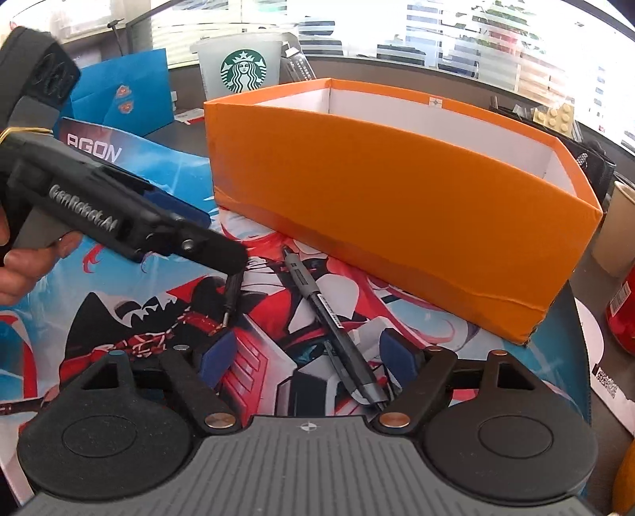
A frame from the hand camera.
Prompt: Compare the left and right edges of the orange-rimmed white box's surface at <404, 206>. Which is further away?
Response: The left edge

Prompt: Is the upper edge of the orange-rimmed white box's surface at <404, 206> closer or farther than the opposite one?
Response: Closer

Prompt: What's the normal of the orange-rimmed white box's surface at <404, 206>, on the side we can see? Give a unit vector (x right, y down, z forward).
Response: x=-0.57, y=0.49, z=-0.65

